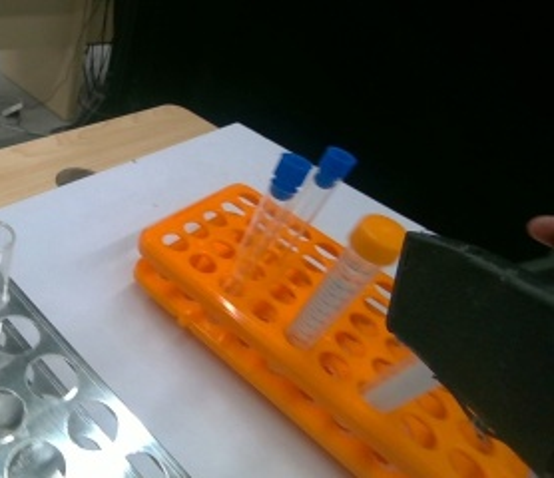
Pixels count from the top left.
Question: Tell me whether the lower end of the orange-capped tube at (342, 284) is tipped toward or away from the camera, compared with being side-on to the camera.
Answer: away

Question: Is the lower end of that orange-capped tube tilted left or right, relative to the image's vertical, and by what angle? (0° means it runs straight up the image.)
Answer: left by 39 degrees

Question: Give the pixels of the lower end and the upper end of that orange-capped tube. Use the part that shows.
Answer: (293, 344) and (394, 221)

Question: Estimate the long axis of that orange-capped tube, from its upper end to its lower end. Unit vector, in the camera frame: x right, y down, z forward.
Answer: [-0.37, 0.68, 0.63]

